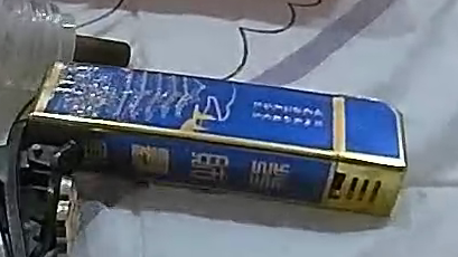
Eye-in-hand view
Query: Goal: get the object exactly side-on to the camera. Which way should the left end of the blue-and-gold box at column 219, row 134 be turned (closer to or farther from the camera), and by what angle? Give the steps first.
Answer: Ends: left column 31, row 105; right column 406, row 166
Axis, right to left (right, down, forward): (-0.99, -0.16, 0.01)
Result: Turn it closer to the camera by 1°.
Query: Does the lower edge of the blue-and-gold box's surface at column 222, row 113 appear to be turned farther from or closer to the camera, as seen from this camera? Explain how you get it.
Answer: Normal (right, down, forward): (0.09, -0.73, -0.68)
Result: Closer.
